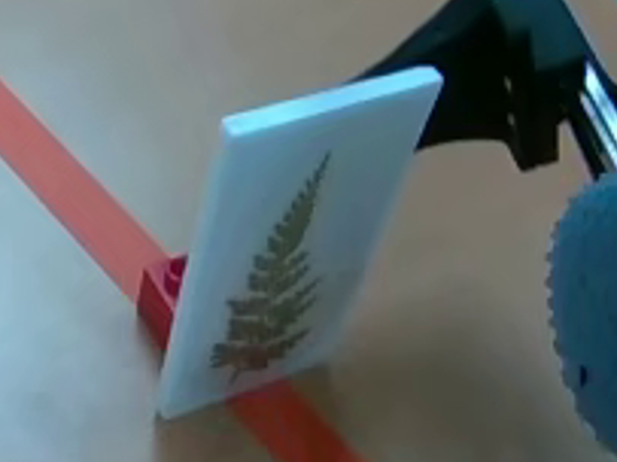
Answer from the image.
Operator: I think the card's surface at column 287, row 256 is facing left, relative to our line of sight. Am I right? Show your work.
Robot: Normal (right, down, forward): [0.49, 0.71, -0.51]
Result: No.
